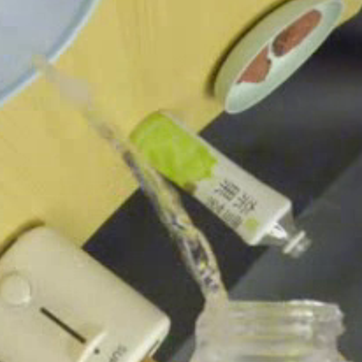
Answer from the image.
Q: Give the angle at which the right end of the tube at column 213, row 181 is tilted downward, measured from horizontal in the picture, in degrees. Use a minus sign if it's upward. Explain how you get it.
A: Ends: right column 284, row 240; left column 140, row 124
Result: 39
